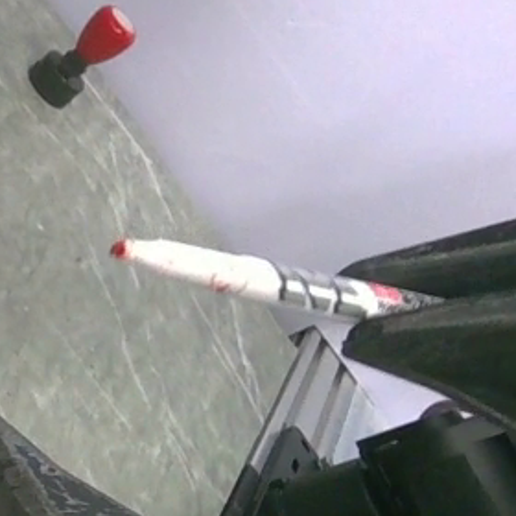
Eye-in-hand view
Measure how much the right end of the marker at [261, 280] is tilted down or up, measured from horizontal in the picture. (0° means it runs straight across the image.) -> 12 deg down
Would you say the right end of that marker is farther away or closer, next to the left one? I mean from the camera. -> Farther away
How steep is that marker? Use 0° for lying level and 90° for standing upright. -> 22 deg
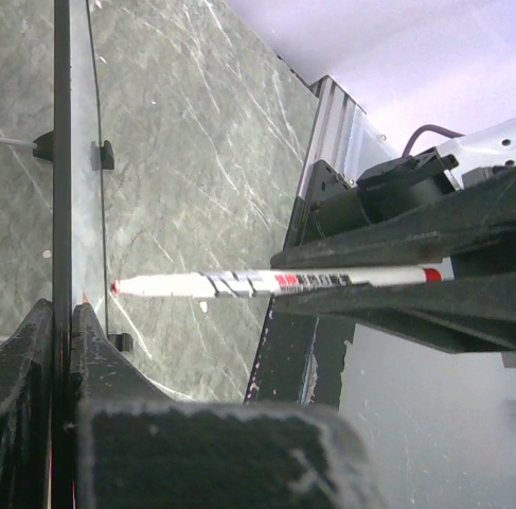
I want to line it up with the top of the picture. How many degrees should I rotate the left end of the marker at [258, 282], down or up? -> Turn it 3 deg up
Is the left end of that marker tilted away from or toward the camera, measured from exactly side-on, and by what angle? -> 24 deg toward
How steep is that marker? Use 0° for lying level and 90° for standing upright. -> 28 deg
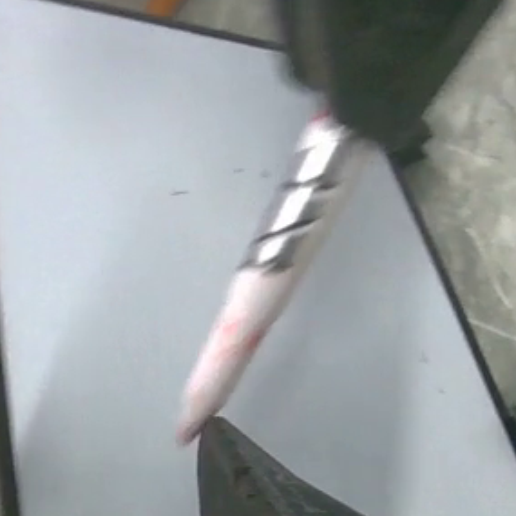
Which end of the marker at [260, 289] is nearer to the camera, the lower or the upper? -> Upper
